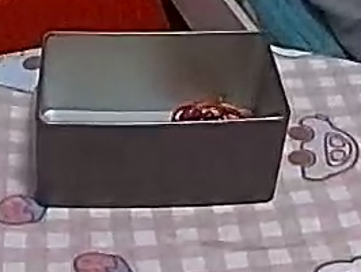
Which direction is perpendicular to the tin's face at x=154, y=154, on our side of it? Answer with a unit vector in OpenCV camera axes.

[0.10, 0.64, -0.76]

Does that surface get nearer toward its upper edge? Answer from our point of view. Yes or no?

Yes

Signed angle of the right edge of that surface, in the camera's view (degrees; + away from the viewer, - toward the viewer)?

5

